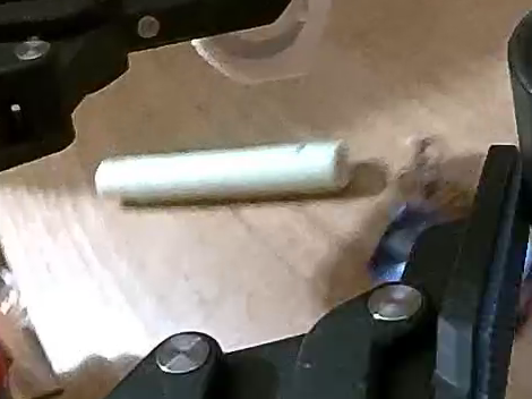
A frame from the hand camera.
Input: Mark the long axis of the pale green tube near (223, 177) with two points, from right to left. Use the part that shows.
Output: (353, 167) and (94, 183)
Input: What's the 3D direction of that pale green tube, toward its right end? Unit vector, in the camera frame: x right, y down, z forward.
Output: [0.87, -0.07, -0.49]
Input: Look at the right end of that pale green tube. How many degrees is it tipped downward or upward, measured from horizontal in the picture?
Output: up by 4 degrees
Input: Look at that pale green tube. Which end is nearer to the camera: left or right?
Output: right
